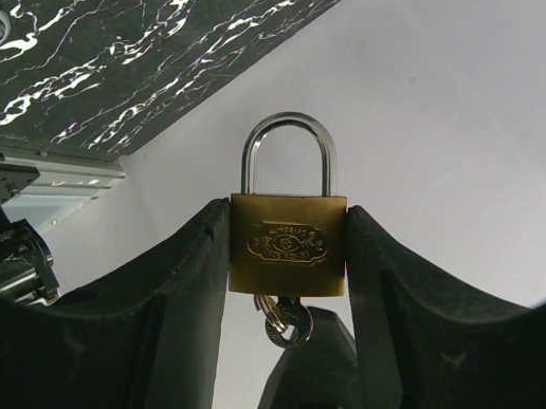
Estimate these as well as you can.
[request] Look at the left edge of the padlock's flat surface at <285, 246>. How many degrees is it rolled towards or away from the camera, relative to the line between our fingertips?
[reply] 5° away.
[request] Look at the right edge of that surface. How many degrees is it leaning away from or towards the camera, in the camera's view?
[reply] 6° towards.
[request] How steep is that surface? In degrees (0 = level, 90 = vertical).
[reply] 89°.
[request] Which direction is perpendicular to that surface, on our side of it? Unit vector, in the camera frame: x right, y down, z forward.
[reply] x=-0.13, y=0.00, z=-0.99
